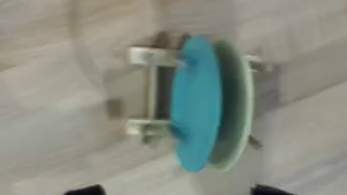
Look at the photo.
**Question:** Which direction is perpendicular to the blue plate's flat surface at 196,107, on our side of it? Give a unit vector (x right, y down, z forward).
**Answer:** [-0.95, -0.05, -0.31]

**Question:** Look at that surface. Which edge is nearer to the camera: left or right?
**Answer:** right

